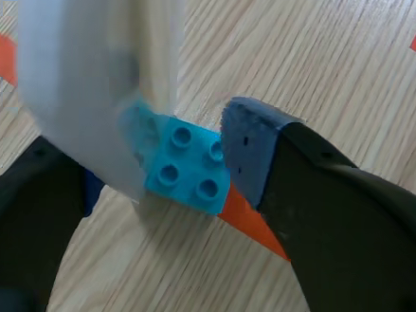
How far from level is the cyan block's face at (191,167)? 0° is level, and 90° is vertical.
7 degrees
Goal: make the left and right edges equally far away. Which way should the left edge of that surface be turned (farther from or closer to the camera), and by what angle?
Turn it farther from the camera by 5 degrees
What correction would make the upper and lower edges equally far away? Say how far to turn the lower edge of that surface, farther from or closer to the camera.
Turn it farther from the camera by 6 degrees
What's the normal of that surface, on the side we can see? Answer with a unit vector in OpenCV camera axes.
(0.13, -0.13, -0.98)
